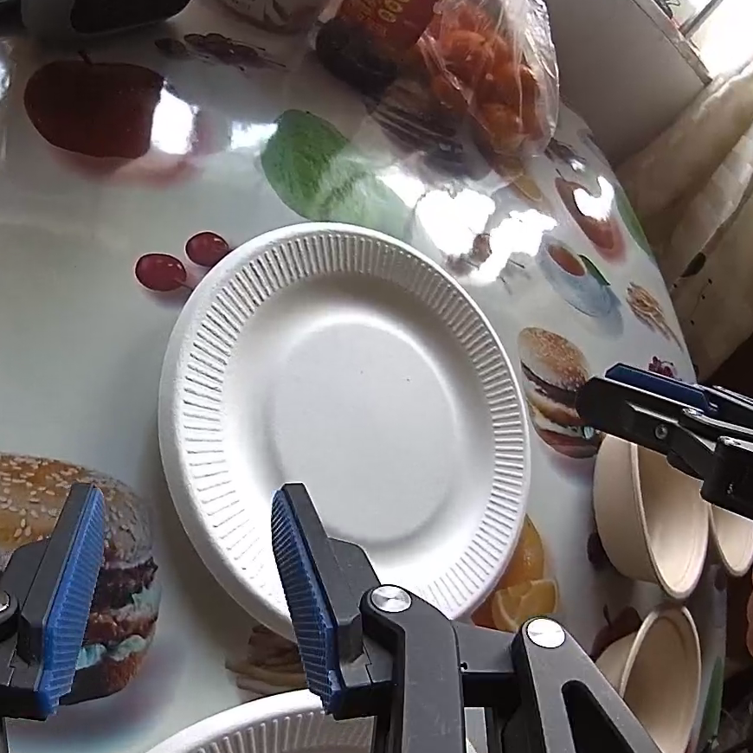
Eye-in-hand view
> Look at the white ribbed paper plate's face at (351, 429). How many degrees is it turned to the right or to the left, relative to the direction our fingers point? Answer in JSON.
{"direction": "right", "degrees": 17}
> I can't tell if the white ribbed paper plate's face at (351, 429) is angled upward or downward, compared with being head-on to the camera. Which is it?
up
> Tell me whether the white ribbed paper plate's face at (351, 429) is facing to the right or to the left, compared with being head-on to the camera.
right
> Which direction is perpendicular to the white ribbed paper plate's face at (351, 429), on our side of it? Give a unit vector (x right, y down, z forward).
(0.55, -0.33, -0.76)
